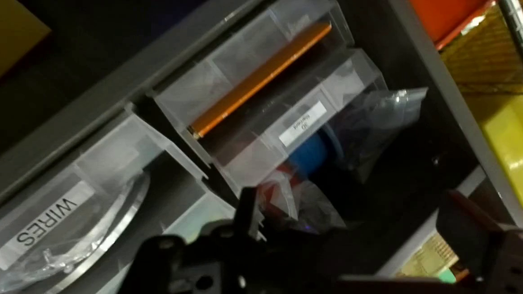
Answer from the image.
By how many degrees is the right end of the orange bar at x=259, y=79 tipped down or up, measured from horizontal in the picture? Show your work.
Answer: Ends: right x=329, y=21; left x=191, y=134
Result: 39 degrees up
